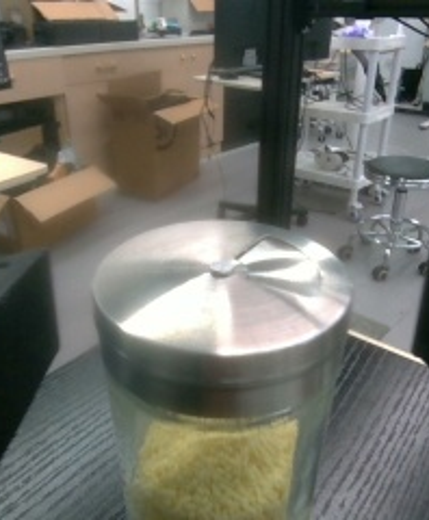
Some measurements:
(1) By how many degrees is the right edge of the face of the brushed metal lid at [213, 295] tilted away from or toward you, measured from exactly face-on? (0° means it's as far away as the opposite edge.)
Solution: 1° toward me.
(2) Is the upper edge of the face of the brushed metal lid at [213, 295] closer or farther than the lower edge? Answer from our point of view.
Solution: Farther.
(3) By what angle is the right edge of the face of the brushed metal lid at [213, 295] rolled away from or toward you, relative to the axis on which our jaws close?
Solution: 2° toward me.
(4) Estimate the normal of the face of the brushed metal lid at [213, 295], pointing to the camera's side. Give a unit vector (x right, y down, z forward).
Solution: [-0.01, -0.85, -0.52]
